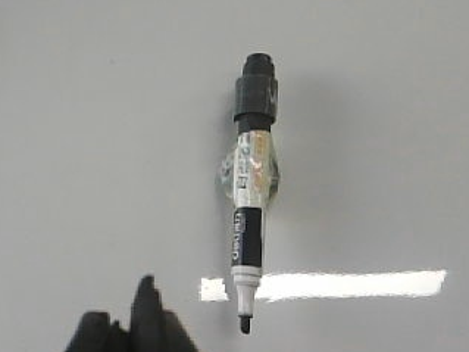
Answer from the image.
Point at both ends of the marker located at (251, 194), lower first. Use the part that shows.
(243, 333) and (261, 53)
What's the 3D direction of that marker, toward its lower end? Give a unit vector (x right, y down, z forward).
(-0.06, 0.96, -0.28)
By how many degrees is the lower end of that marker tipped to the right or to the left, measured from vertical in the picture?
Left by 4°
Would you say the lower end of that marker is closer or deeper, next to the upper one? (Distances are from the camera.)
Closer
